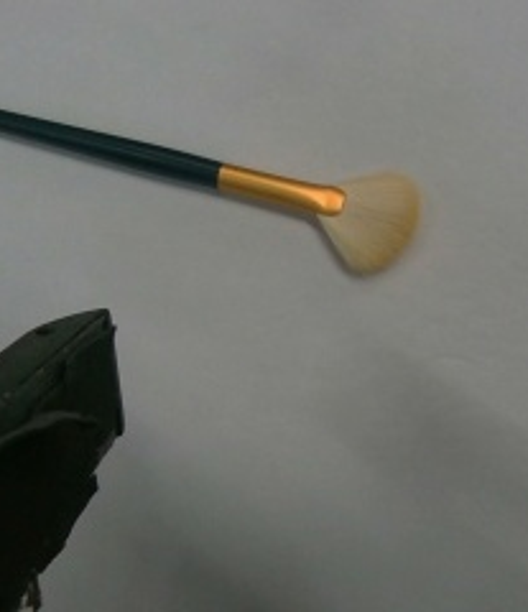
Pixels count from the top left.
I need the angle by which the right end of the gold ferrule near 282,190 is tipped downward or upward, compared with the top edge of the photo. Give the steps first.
Ends: right 344,204; left 219,177
Result: 12 degrees down

